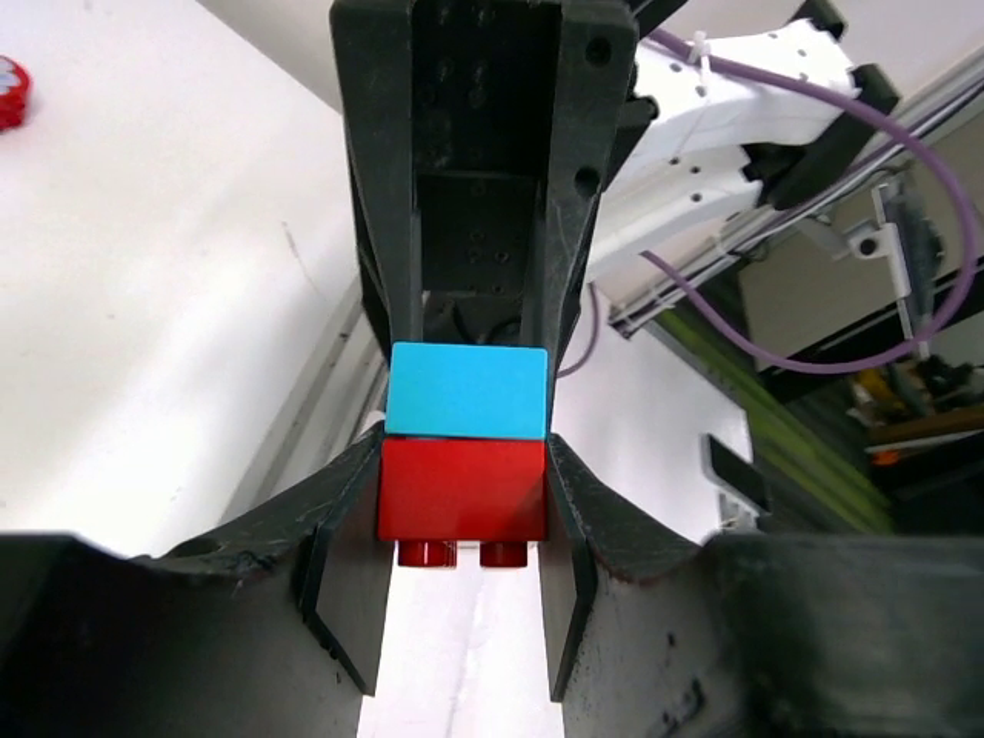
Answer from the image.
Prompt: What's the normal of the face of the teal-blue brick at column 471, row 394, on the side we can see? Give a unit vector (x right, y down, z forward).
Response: (0.00, -0.42, -0.91)

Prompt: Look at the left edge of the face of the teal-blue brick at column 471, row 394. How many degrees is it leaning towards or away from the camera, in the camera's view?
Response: 2 deg away.

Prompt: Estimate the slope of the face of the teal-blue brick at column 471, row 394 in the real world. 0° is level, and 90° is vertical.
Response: 40 deg.

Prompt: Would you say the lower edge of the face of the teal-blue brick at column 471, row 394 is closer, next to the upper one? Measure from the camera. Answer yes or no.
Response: Yes.

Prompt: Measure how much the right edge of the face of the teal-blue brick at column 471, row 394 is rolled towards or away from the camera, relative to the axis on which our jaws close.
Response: 0 deg.

